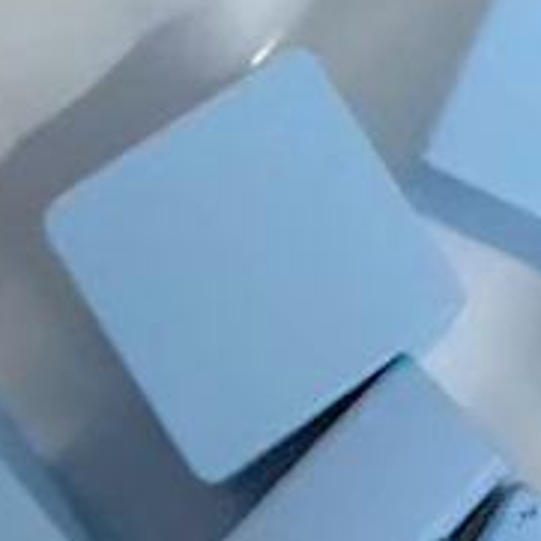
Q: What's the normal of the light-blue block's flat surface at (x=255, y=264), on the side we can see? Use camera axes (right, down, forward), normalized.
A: x=-0.02, y=-0.09, z=-1.00
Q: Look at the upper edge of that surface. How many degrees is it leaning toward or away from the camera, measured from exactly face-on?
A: 5° away
